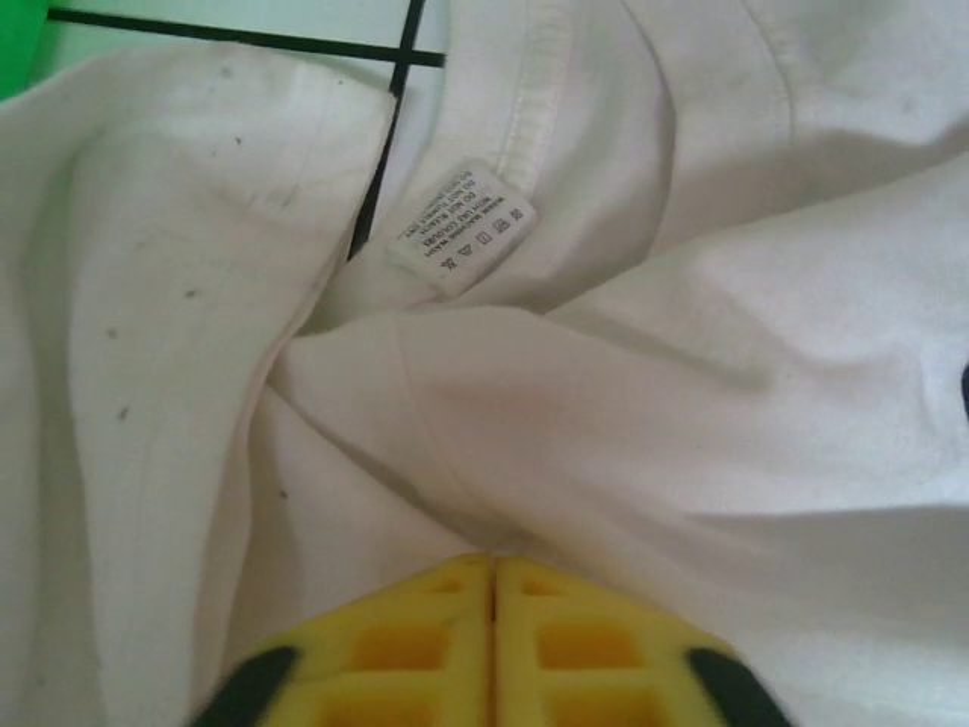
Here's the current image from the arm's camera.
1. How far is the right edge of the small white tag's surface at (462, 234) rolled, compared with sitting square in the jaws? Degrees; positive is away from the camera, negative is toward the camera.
-5
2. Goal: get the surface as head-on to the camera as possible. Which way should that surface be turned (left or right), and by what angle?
Turn it right by 8°.
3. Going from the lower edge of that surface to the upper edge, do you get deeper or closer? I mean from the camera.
Deeper.
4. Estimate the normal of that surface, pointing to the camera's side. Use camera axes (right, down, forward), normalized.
(-0.09, -0.21, -0.97)
